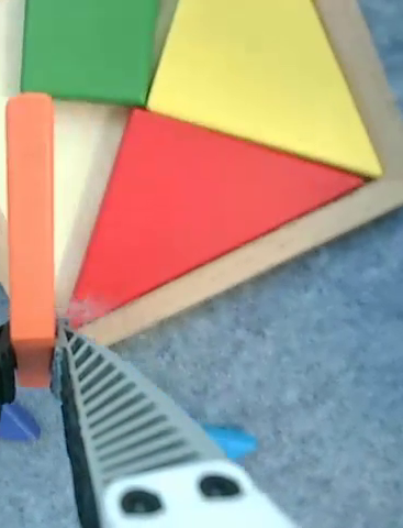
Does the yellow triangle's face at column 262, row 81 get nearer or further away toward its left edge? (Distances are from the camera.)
nearer
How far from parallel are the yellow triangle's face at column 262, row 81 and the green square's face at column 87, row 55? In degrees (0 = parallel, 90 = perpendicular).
4°
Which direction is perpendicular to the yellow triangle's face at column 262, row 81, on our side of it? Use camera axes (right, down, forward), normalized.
(0.23, 0.20, -0.95)
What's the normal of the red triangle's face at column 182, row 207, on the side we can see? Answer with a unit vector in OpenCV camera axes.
(0.20, 0.23, -0.95)
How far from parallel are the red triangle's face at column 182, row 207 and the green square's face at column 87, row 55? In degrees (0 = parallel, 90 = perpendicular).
2°
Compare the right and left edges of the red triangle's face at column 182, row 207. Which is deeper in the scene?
right
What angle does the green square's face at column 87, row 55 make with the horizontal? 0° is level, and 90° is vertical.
3°
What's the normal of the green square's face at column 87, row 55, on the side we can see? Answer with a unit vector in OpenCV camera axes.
(0.17, 0.25, -0.96)
